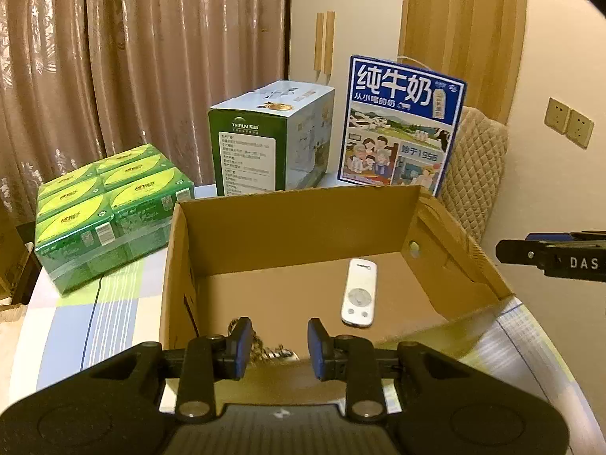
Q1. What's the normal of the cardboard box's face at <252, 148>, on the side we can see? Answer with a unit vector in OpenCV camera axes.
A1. [-0.33, 0.54, -0.77]

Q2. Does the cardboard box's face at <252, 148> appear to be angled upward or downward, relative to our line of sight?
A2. Down

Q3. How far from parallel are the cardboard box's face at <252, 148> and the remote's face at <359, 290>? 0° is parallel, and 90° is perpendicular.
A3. 88°

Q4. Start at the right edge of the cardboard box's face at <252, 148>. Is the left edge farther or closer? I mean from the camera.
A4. Farther

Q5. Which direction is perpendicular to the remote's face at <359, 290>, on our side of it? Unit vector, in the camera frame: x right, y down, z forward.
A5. [0.08, -0.78, -0.62]

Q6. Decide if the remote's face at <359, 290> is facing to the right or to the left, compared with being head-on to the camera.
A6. Right

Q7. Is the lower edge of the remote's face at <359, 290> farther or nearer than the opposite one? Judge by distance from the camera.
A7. Nearer

